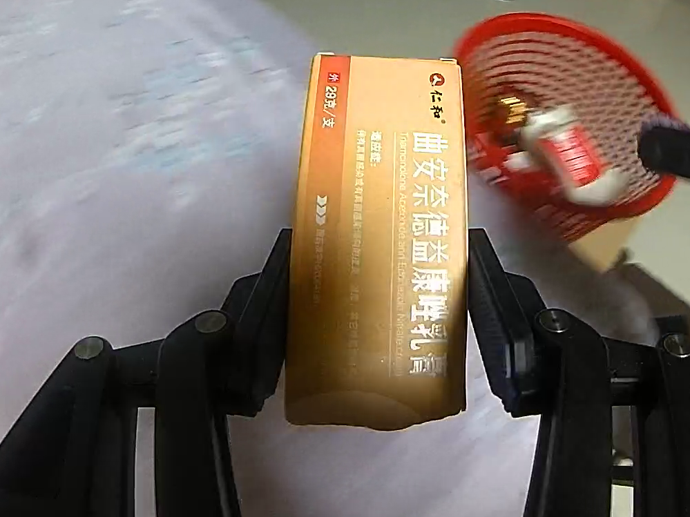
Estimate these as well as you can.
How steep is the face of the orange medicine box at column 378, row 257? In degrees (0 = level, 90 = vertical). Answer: 13°
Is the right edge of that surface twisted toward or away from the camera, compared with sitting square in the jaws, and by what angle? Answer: away from the camera by 8°
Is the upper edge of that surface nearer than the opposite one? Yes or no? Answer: no
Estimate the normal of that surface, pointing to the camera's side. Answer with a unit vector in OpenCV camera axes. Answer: (0.06, -0.15, -0.99)
